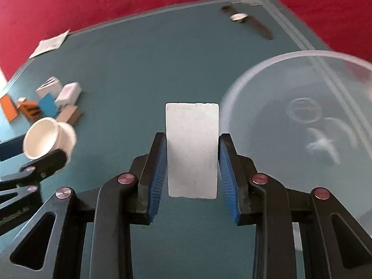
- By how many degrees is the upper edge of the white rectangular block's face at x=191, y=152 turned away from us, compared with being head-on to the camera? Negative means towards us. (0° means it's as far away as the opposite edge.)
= -16
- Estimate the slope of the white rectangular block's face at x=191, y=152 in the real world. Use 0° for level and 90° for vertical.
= 48 degrees
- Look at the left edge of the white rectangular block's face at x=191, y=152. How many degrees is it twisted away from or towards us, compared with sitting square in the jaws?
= 7 degrees away
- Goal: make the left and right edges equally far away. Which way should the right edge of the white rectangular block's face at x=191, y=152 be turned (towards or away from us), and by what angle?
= turn it 7 degrees away from us
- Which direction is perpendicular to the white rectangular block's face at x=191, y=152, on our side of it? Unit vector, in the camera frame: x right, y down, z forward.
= [-0.14, 0.22, -0.97]
